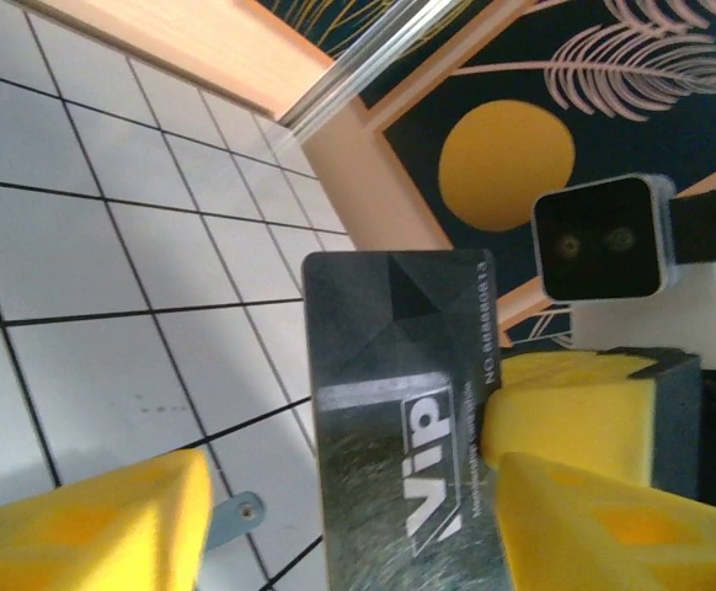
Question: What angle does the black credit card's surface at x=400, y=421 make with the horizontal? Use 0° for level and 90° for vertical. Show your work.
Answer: Normal (right, down, forward): [0.52, -0.02, -0.86]
Up: [0.76, -0.51, -0.41]
Result: 41°

